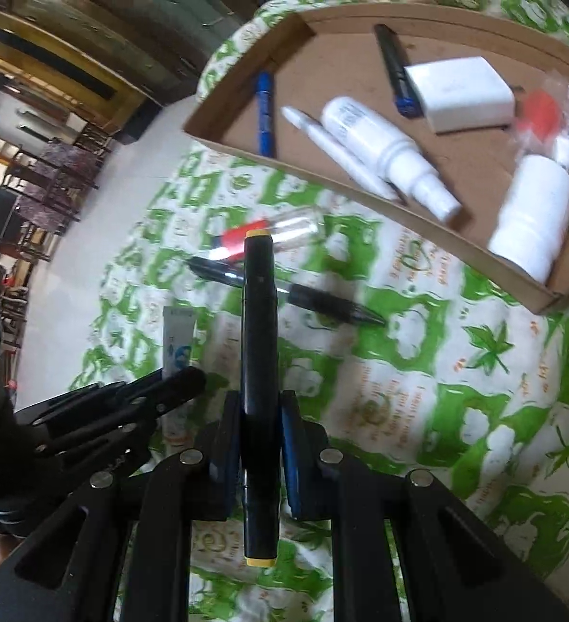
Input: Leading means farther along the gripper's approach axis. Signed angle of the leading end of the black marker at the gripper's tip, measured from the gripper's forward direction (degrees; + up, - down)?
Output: 56
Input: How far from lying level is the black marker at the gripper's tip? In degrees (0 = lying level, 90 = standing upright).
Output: 5 deg
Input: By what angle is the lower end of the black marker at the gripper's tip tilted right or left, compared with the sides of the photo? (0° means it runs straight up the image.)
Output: right by 1 deg
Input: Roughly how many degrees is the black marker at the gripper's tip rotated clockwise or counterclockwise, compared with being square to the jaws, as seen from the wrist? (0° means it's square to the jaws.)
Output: counterclockwise by 1 deg
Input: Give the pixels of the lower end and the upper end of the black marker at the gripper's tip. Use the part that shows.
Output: (262, 565) and (257, 230)
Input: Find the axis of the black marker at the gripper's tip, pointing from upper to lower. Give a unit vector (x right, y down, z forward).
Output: x=0.04, y=0.93, z=-0.36
